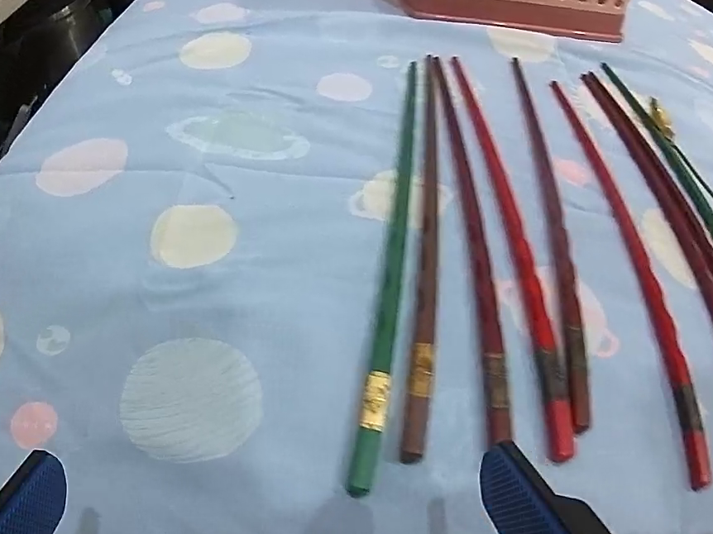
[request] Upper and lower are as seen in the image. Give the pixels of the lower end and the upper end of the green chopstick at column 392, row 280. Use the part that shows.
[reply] column 356, row 497 and column 412, row 62
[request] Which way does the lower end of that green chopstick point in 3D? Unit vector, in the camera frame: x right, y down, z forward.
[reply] [-0.14, 0.77, -0.62]
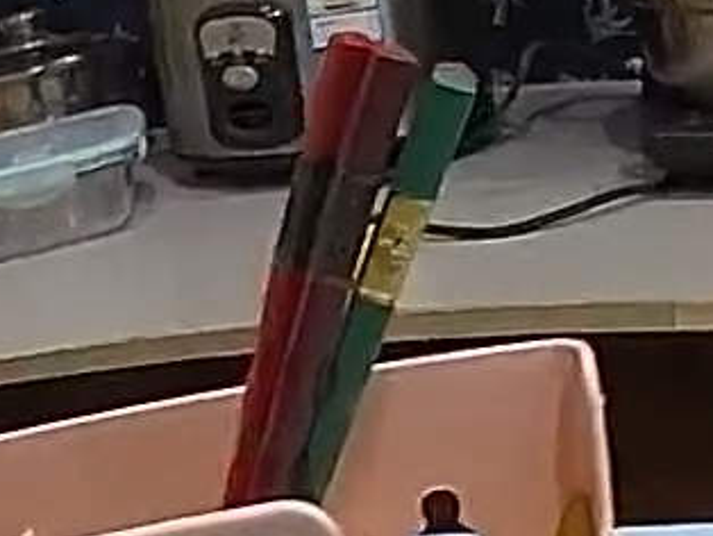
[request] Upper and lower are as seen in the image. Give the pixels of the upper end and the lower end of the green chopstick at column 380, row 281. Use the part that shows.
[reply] column 458, row 66 and column 306, row 499
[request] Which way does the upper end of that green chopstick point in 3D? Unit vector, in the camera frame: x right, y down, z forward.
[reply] [0.29, -0.89, -0.35]
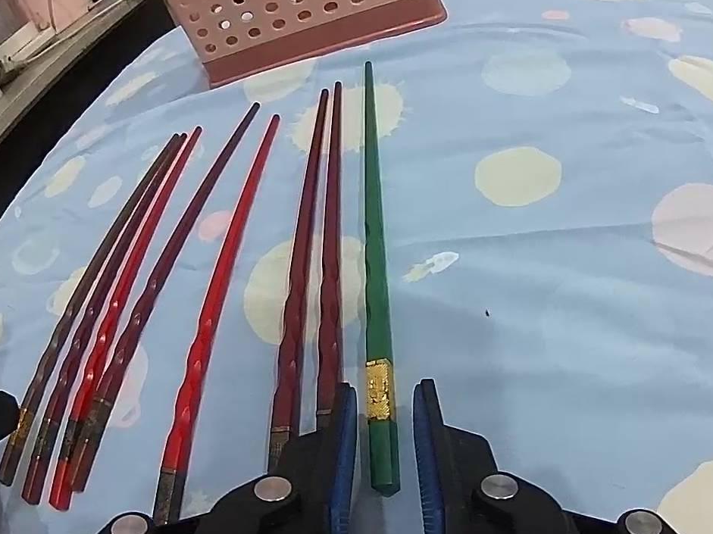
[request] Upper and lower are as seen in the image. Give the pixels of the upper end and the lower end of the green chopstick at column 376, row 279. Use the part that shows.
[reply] column 368, row 62 and column 385, row 497
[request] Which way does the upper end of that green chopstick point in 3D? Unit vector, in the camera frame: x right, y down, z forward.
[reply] [0.00, -0.76, 0.65]
